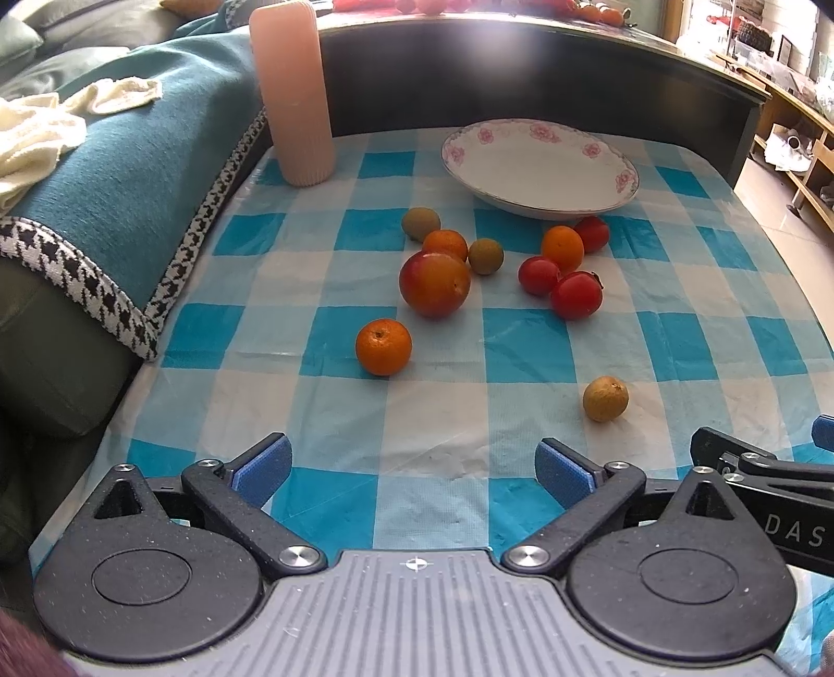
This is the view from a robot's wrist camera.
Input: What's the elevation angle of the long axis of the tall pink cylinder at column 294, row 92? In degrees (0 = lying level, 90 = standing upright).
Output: 86°
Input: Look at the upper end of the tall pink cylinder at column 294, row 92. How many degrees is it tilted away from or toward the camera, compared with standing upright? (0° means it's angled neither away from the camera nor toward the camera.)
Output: 0°
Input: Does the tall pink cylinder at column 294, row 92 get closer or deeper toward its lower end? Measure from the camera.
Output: Deeper
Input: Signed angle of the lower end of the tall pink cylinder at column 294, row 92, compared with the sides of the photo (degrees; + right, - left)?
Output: 9
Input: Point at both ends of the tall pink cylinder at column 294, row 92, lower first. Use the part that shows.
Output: column 310, row 185 and column 281, row 1
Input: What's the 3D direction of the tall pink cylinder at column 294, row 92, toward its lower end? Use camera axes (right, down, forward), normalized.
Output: (0.00, 0.60, 0.80)
